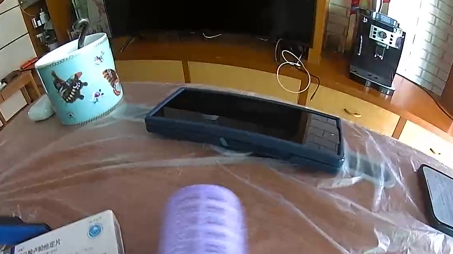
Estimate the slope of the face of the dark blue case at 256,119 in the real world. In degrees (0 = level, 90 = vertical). 3°
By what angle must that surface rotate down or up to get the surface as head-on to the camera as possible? turn it 59° down
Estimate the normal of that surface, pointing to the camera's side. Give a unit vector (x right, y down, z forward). x=-0.01, y=-0.84, z=-0.55
